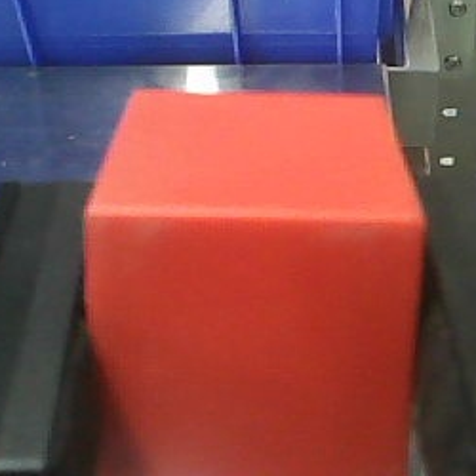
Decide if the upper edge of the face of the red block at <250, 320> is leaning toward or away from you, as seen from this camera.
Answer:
Toward.
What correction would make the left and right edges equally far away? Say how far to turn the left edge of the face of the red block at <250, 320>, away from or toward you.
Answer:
Turn it 4° away from me.
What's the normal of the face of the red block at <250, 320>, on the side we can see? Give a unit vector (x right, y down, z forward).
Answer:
x=0.04, y=0.62, z=-0.78
